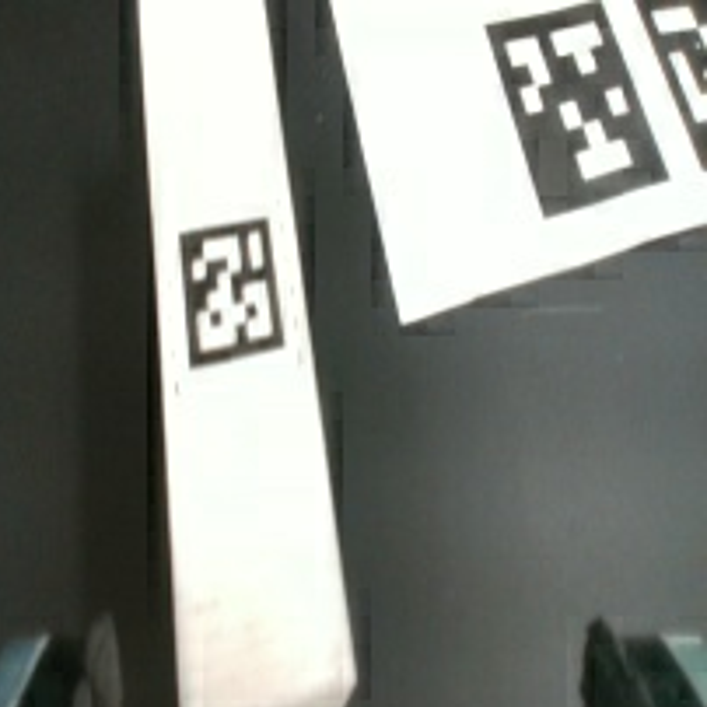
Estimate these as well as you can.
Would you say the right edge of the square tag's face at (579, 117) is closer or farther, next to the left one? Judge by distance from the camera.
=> farther
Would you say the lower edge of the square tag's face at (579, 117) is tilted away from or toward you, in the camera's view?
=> toward
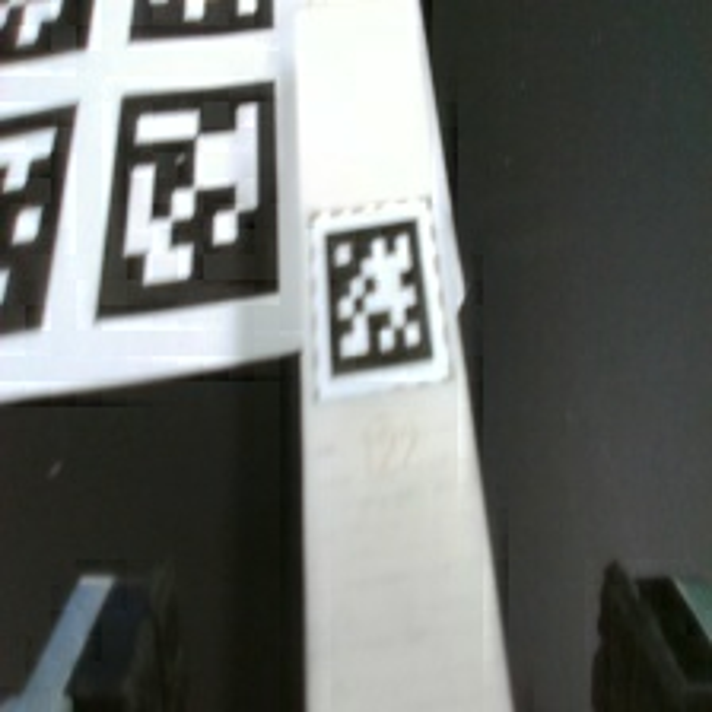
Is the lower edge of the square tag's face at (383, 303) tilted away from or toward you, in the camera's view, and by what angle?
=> 37 degrees toward
